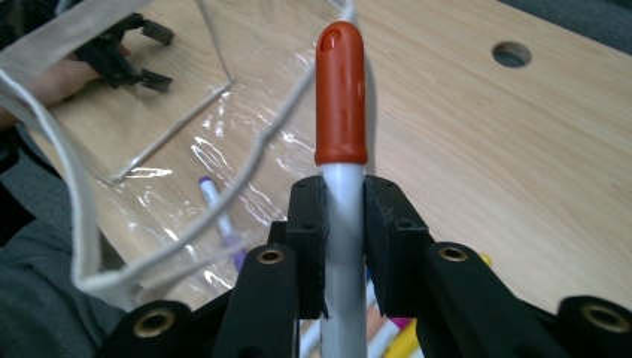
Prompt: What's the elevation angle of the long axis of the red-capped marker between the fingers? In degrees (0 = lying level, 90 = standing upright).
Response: 23°

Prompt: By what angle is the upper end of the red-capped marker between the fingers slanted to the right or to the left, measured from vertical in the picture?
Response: To the left by 1°

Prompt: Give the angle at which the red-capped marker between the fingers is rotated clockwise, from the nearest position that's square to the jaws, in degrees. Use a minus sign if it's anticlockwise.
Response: -1

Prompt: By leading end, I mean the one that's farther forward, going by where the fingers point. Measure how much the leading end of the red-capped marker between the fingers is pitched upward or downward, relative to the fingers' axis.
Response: Upward by 69°

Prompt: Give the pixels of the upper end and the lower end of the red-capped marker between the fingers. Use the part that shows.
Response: (x=340, y=21) and (x=342, y=165)

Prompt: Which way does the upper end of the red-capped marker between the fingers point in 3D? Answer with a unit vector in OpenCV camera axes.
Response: x=-0.01, y=-1.00, z=0.06

